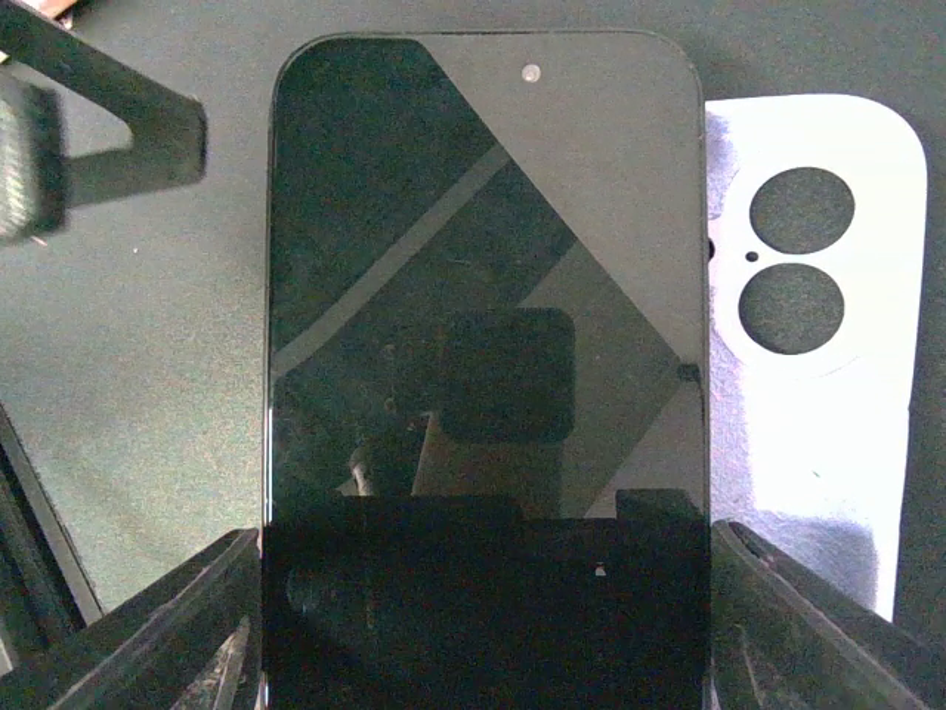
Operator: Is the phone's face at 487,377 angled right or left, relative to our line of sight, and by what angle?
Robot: left by 2 deg
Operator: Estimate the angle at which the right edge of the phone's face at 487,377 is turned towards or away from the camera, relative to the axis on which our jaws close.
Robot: towards by 2 deg
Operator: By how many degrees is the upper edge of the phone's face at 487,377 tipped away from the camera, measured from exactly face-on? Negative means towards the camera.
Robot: 3
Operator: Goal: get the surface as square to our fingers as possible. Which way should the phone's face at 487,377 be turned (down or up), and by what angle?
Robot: turn it down by 31 deg
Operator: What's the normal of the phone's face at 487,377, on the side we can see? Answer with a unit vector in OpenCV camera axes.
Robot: x=-0.05, y=-0.10, z=-0.99
